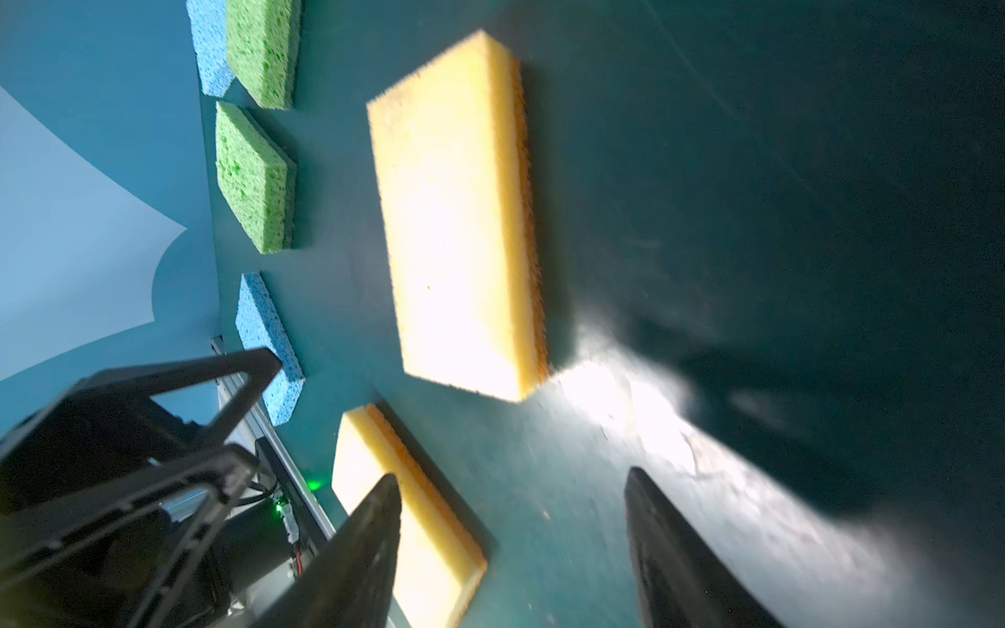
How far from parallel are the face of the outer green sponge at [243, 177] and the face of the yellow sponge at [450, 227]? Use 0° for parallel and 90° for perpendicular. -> 1°
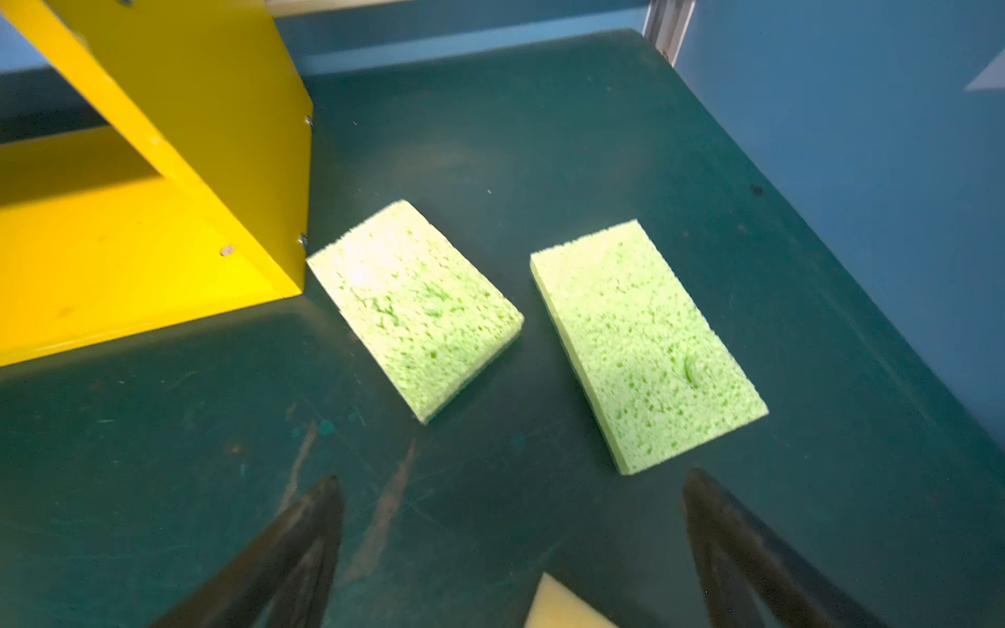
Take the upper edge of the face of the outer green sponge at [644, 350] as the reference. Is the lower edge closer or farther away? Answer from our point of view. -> closer
